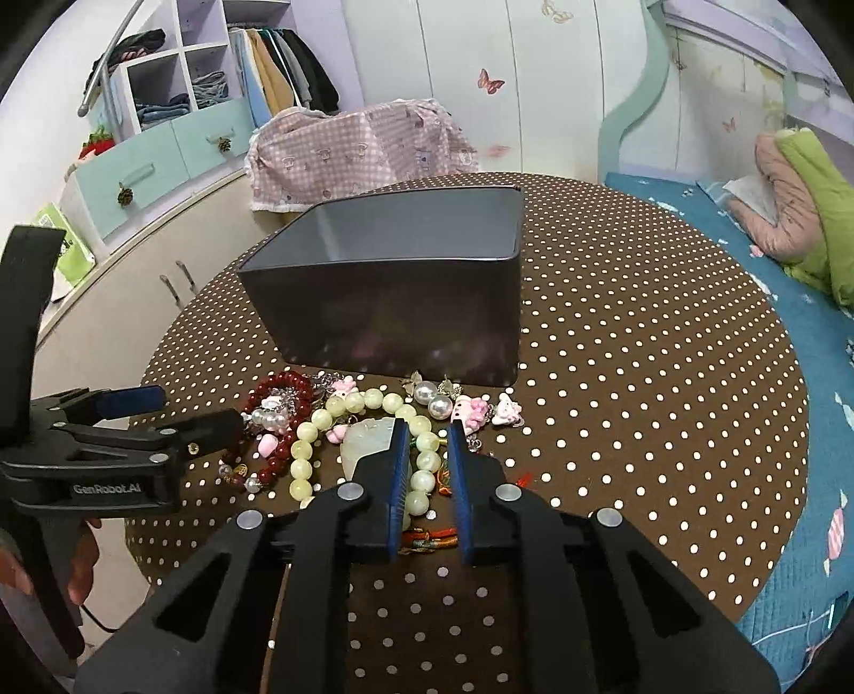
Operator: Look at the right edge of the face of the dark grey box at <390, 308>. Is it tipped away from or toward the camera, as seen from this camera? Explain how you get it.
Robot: Normal (right, down, forward): (-0.27, 0.69, -0.68)
Result: toward
